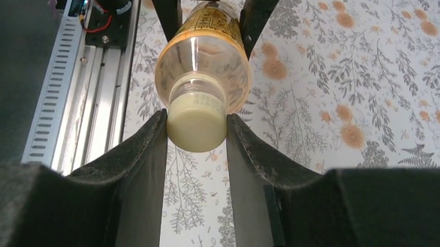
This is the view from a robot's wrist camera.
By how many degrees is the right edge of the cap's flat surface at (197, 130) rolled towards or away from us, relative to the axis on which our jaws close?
1° away from us
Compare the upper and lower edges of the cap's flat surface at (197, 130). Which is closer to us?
the upper edge
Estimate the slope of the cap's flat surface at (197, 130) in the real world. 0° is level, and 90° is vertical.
57°
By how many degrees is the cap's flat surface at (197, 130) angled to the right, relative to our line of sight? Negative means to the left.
0
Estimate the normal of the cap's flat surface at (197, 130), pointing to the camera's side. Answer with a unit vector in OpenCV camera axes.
x=0.06, y=0.60, z=-0.80
